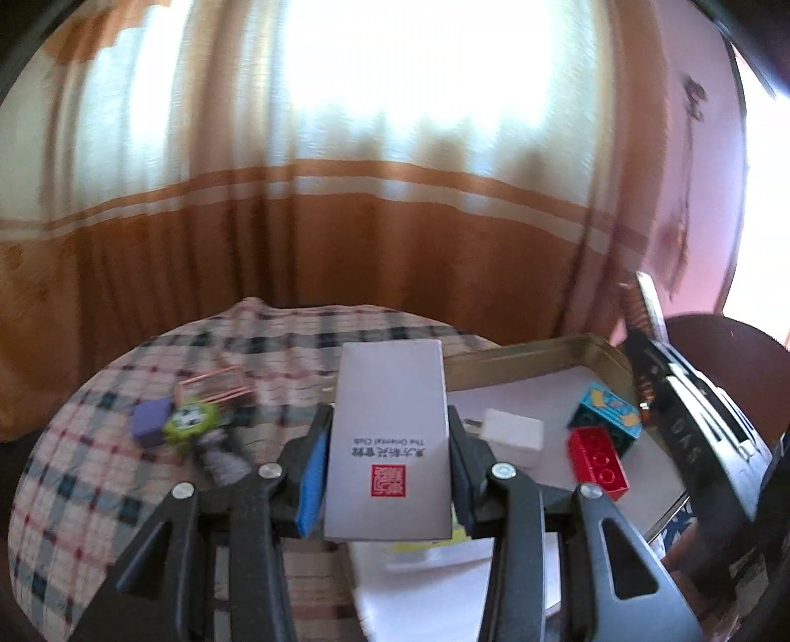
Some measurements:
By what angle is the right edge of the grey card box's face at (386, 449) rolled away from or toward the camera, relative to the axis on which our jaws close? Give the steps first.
Normal (right, down, forward): [-0.04, -0.63, -0.78]
Line between the fingertips: [1.00, 0.01, 0.04]
Result: toward by 5°

